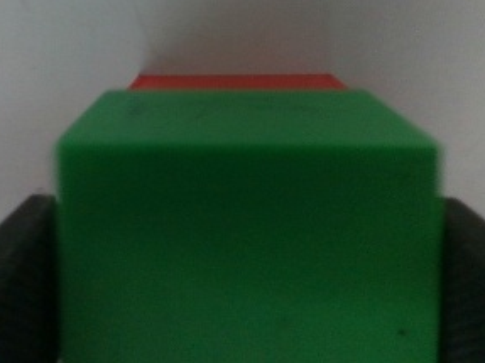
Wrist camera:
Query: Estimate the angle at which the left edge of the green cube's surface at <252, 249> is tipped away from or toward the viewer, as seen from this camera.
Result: 5 deg toward
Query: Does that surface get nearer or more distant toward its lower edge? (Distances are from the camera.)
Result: more distant
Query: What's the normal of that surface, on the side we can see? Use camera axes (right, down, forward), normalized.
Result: [0.07, 0.23, -0.97]
